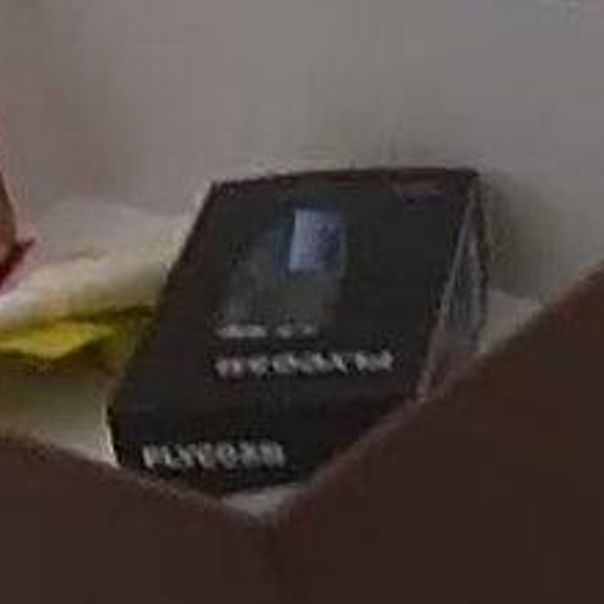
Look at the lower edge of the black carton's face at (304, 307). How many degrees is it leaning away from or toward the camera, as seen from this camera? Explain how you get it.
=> Normal (right, down, forward): [-0.14, -0.86, -0.49]
Result: 60° toward.
